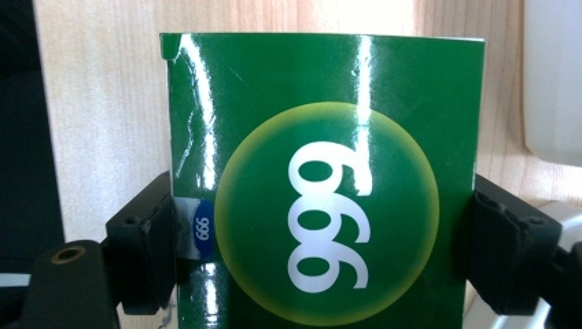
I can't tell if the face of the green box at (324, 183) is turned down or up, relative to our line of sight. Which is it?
Down.
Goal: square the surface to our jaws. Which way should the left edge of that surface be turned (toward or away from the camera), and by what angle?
Turn it away from the camera by 2°.
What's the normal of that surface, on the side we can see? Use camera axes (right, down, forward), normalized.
(0.04, 0.13, -0.99)
